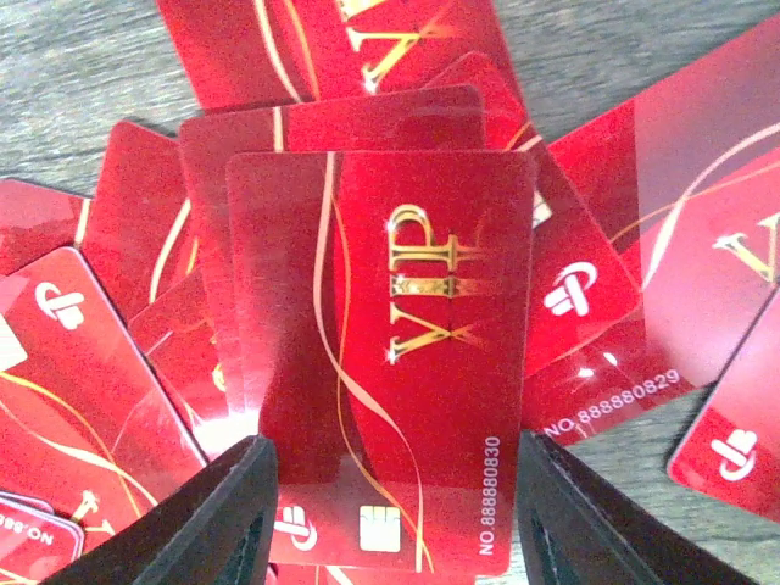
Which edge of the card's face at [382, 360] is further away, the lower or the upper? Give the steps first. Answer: Normal (right, down, forward): [-0.09, 0.20, -0.98]
Result: the lower edge
